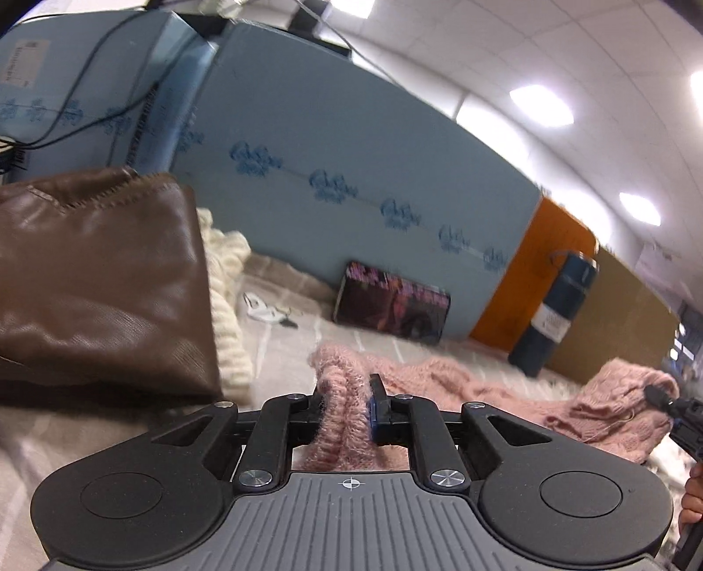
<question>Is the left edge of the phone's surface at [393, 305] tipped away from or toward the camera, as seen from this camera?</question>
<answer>toward</answer>
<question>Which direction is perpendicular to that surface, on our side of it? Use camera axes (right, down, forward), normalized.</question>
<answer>[0.44, 0.04, -0.90]</answer>
